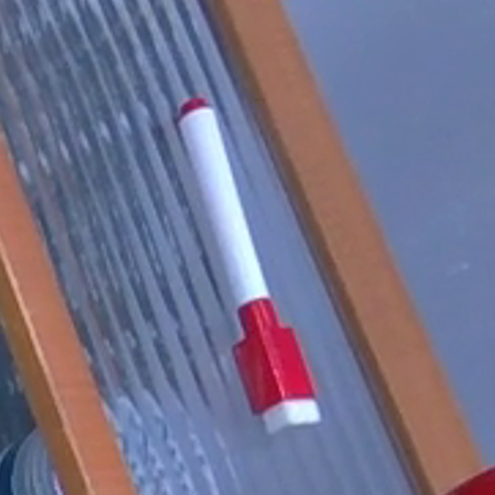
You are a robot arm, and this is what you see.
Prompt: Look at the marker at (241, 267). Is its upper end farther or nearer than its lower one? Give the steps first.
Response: Ends: upper (189, 101); lower (291, 429)
Axis, lower to upper (right, down, forward): x=-0.30, y=-0.87, z=0.38
Result: Farther.

